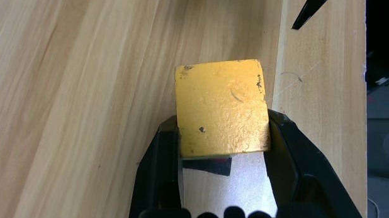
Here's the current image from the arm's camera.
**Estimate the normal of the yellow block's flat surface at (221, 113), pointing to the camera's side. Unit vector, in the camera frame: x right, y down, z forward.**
[-0.07, -0.20, -0.98]

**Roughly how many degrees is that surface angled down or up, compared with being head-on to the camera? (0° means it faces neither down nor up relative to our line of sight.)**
10° up.

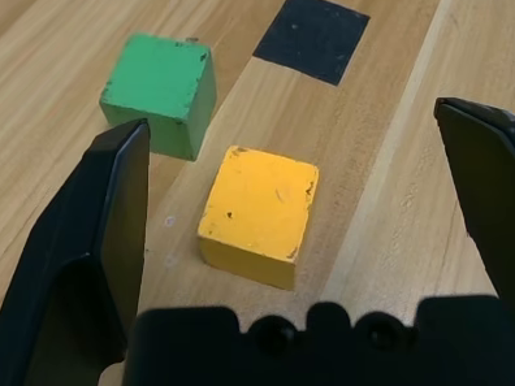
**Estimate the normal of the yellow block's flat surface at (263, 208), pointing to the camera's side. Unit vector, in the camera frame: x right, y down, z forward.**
[-0.01, -0.38, -0.92]

